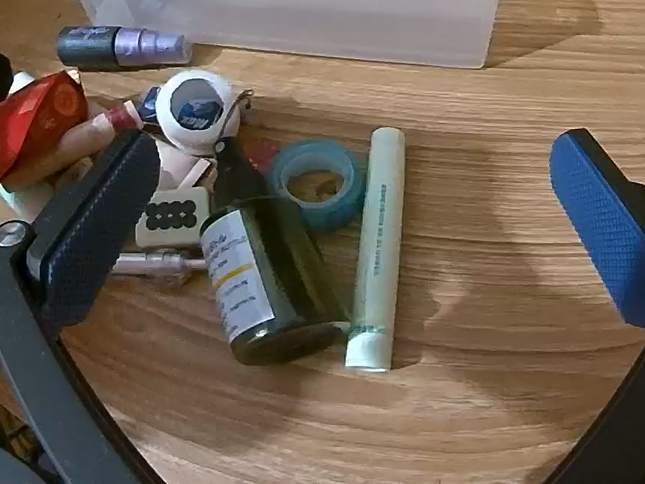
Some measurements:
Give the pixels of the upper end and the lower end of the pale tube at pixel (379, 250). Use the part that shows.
(390, 127) and (366, 371)
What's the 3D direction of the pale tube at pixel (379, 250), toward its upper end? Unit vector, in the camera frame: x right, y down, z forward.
[0.15, -0.91, 0.38]
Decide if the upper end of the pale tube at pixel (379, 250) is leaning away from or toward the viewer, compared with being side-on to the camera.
away
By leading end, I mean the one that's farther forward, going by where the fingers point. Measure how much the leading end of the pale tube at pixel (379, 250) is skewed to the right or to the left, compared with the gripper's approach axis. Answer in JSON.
{"direction": "right", "degrees": 7}
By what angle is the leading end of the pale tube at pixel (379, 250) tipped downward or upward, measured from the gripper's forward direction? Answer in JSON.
{"direction": "up", "degrees": 23}
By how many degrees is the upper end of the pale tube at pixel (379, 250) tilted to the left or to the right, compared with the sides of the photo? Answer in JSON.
{"direction": "right", "degrees": 6}
